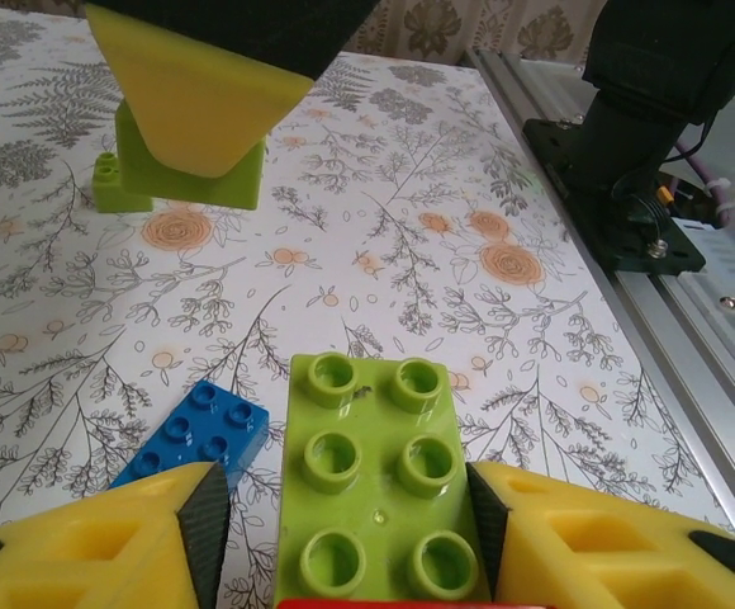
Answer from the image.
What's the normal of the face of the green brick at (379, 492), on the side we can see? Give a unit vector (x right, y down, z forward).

[0.18, -0.68, -0.71]

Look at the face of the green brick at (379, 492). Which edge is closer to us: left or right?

the left edge

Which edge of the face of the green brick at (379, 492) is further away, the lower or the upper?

the upper edge

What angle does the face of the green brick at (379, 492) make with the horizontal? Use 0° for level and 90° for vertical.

2 deg

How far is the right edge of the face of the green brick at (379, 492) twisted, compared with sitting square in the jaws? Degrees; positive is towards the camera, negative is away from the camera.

-9

